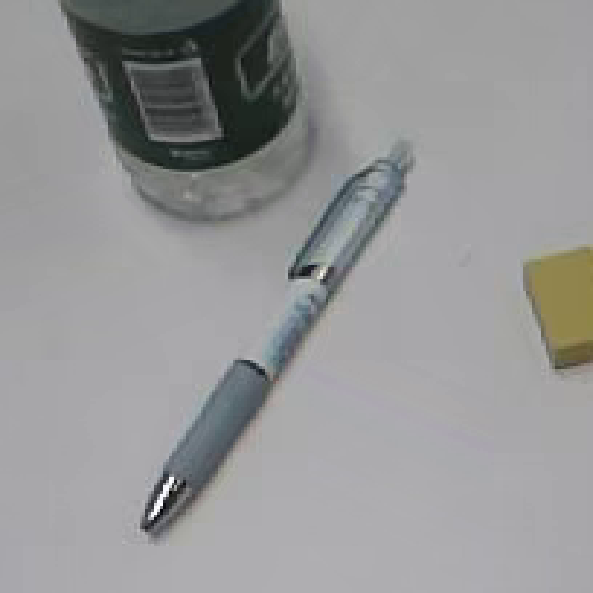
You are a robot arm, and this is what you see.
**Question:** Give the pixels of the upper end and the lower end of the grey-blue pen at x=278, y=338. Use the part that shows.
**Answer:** x=405, y=142 and x=149, y=534

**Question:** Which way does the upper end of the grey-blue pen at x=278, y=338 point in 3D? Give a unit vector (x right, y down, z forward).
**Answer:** [0.47, -0.72, 0.51]

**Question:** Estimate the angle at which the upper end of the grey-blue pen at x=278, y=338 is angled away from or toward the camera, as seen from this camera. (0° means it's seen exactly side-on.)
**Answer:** 30° away

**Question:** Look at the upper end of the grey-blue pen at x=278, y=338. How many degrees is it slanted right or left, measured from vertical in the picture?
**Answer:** 33° right

